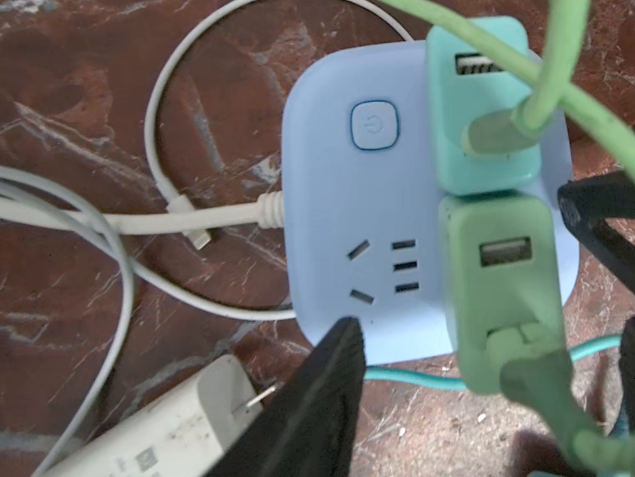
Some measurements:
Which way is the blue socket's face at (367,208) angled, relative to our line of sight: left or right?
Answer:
Left.
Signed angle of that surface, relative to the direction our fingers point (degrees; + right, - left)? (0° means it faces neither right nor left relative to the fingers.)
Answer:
8
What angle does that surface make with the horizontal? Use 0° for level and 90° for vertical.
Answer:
1 deg.
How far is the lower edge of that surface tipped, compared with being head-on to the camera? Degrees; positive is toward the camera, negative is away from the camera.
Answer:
-6
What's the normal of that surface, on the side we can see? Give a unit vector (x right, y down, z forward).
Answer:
x=-0.24, y=0.16, z=-0.96
